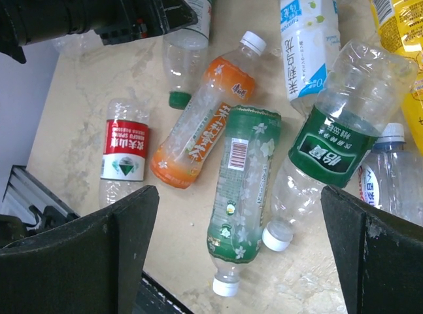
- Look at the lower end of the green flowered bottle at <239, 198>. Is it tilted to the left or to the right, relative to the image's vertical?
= to the left
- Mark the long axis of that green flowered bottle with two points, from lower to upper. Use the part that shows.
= <221, 295> and <256, 107>
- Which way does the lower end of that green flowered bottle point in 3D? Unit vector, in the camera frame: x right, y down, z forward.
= [-0.18, 0.98, 0.01]
